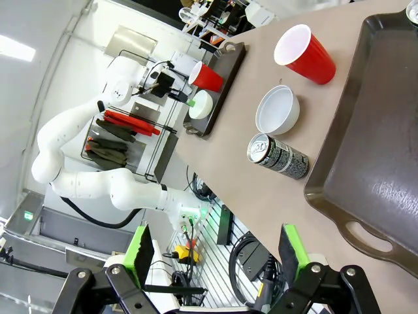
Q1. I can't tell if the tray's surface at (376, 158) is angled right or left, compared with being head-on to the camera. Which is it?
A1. Left.

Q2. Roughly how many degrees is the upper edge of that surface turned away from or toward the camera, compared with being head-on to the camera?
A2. 19° away.

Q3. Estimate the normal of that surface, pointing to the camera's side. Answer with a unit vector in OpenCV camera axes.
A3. (-0.85, -0.30, -0.44)

